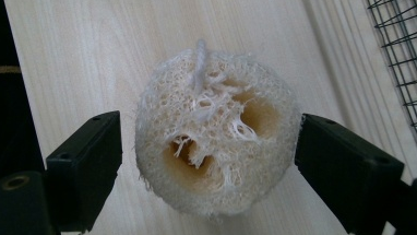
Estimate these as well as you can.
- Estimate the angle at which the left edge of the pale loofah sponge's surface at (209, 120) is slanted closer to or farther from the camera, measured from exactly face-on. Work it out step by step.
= Normal (right, down, forward): x=0.12, y=0.15, z=-0.98
Result: closer by 7°
